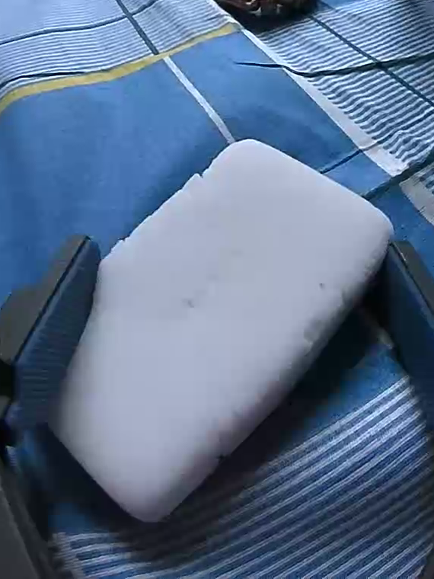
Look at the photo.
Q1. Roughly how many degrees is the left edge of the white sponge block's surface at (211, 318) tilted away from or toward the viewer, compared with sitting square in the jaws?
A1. 5 degrees away.

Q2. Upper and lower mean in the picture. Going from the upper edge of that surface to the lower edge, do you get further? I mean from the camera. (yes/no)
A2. No.

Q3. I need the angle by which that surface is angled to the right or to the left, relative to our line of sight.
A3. 7 degrees left.

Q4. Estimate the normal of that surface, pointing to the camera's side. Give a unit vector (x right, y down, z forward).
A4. x=-0.10, y=-0.41, z=-0.91

